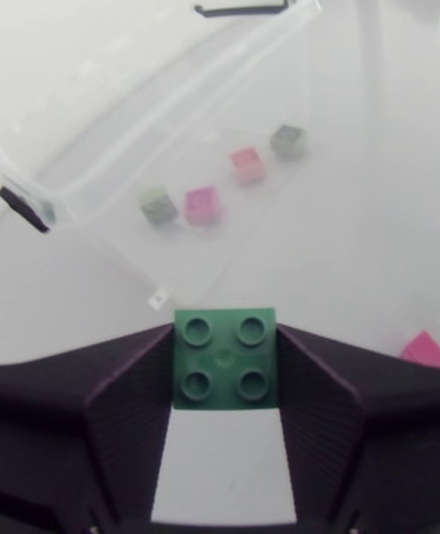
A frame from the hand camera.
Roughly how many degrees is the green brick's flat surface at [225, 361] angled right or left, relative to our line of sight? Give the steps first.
Normal (right, down, forward): (-0.06, -0.32, -0.95)
Result: 2° left
